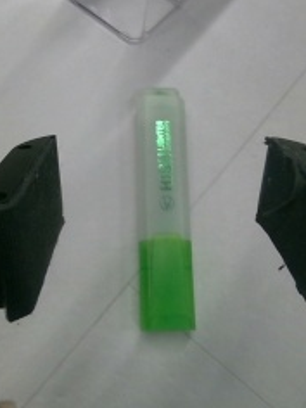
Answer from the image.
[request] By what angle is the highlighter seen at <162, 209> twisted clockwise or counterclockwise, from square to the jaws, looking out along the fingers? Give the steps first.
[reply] Ends: upper <158, 88>; lower <166, 331>
Axis, lower to upper (right, down, forward): x=-0.02, y=-0.95, z=0.31
Fingers: x=-0.04, y=-0.31, z=0.95
Result: 1° CCW.
